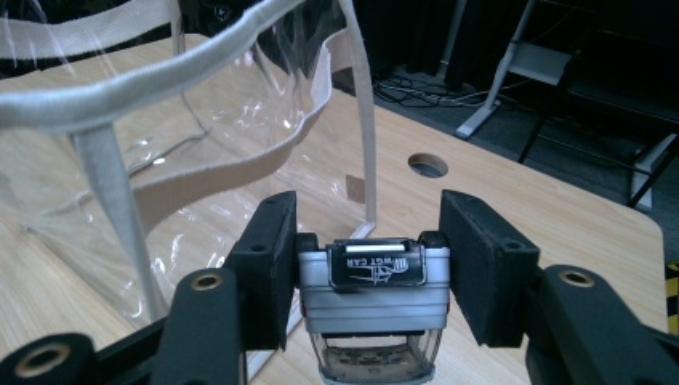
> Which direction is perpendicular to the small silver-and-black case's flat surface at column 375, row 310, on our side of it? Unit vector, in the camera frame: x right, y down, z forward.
(-0.04, 0.14, -0.99)
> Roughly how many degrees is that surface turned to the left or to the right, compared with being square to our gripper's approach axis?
2° left
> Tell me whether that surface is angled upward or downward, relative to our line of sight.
down
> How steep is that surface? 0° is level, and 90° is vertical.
56°
